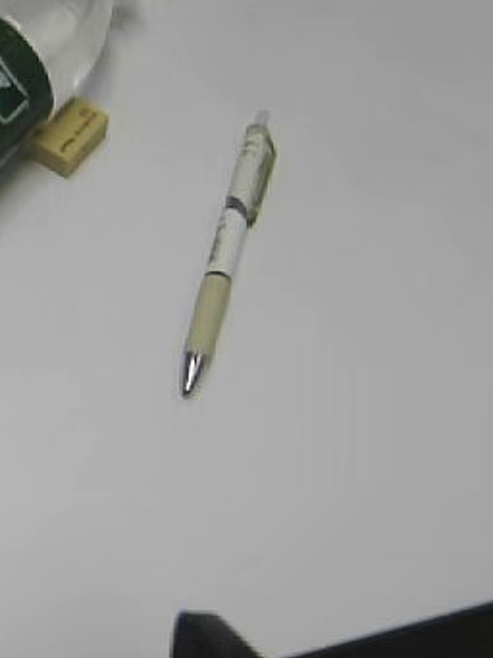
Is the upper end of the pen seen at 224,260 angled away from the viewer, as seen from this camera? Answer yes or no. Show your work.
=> Ends: upper 268,112; lower 184,397
Axis, lower to upper (right, down, forward): [0.20, -0.79, 0.58]
Result: Yes.
